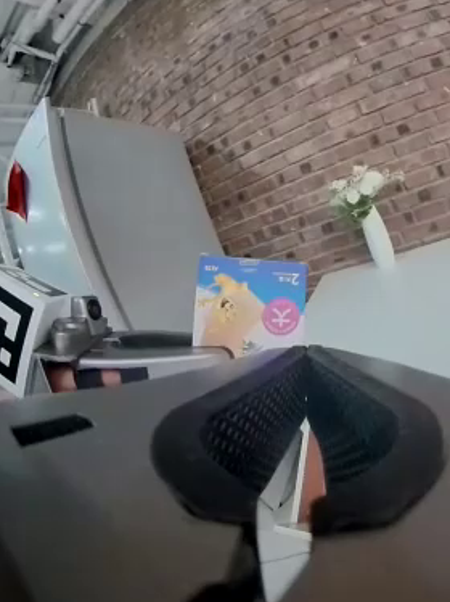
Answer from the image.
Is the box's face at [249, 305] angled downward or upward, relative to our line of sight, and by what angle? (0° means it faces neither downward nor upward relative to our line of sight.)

downward by 10°

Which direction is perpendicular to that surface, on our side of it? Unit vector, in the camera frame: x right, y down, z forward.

[-0.05, 0.16, -0.99]

